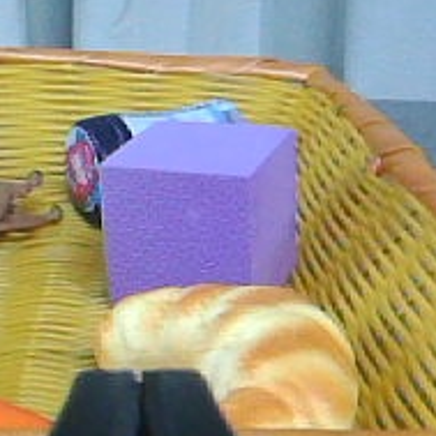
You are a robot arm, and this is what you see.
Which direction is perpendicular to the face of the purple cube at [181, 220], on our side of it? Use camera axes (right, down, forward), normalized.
x=-0.32, y=0.37, z=-0.87
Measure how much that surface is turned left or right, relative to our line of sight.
Left by 22°
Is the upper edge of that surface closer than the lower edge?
Yes
